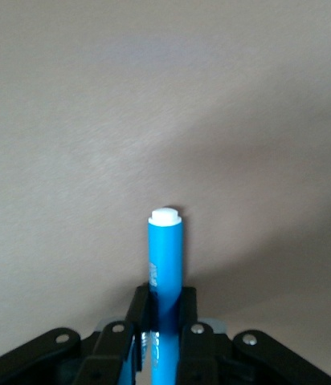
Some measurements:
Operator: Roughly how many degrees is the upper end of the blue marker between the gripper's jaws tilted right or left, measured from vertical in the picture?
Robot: left by 1 degree
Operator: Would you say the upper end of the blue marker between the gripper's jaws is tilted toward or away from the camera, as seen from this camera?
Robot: toward
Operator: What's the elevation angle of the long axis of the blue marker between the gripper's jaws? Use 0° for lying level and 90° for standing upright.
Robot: 1 degree
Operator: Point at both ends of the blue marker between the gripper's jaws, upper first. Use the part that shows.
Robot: (x=164, y=208) and (x=166, y=384)
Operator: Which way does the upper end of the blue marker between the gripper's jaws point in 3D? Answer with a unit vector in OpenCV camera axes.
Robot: x=-0.01, y=-0.99, z=-0.16
